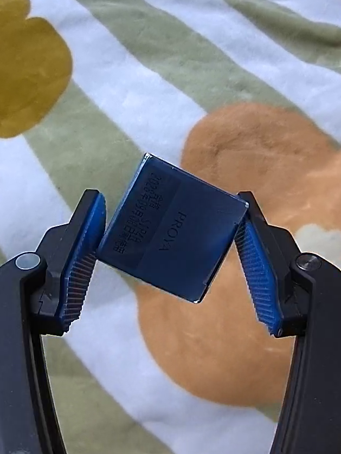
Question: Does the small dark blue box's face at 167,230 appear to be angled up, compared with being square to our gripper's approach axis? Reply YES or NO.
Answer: YES

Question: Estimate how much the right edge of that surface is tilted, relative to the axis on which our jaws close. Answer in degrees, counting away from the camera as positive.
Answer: 3

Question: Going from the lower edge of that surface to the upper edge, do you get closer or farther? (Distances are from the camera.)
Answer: Closer.

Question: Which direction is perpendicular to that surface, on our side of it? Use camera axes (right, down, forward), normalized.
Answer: x=0.08, y=0.21, z=-0.97

